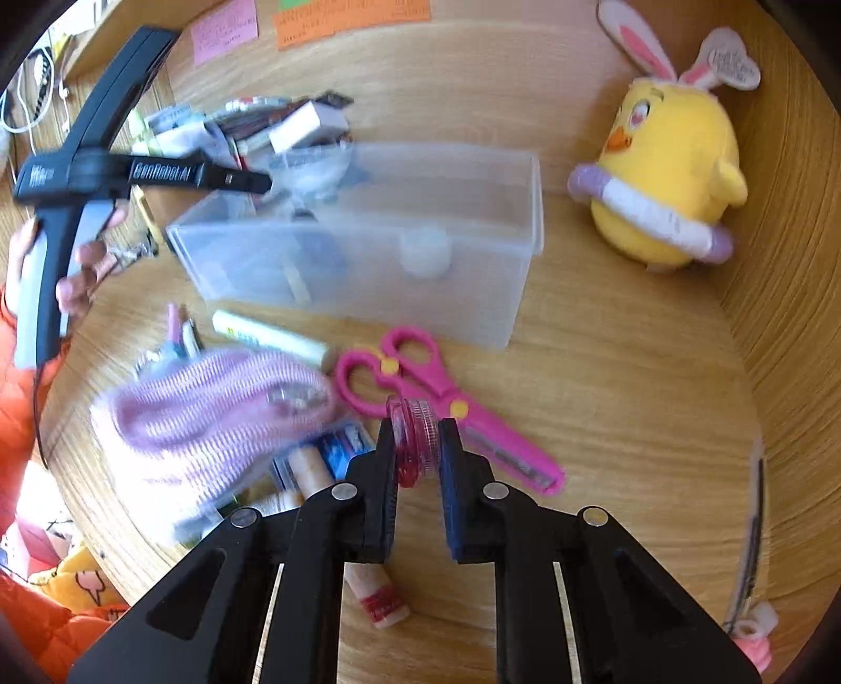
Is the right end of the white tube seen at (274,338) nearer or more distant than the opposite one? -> Nearer.
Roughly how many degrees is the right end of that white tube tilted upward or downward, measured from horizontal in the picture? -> 18° down.
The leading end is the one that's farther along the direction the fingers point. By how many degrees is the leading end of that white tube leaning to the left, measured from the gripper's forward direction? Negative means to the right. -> 68
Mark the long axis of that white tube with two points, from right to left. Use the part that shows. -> (336,358) and (212,318)
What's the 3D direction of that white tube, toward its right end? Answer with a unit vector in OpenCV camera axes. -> x=0.93, y=0.23, z=-0.30
